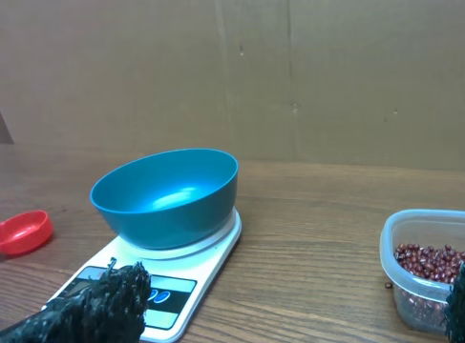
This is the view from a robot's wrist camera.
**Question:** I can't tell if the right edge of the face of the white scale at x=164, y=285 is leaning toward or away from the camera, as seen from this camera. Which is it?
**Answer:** Toward

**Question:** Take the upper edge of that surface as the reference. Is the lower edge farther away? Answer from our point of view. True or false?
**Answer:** False

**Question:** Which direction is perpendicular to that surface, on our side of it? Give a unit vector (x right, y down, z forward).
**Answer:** [-0.17, -0.85, -0.50]

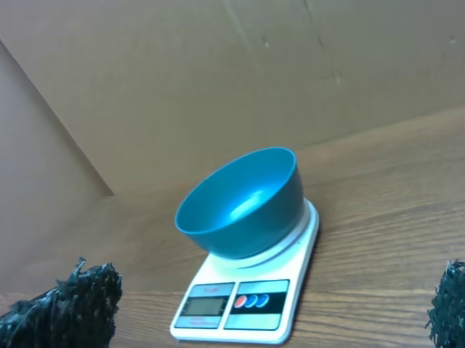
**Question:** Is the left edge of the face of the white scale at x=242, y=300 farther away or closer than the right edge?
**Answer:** Farther away

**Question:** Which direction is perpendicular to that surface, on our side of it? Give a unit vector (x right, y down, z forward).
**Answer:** [-0.52, -0.74, -0.43]

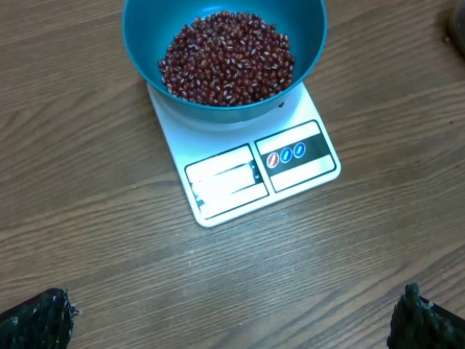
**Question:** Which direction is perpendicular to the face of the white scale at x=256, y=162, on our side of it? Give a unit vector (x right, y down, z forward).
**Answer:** [0.05, -0.19, -0.98]

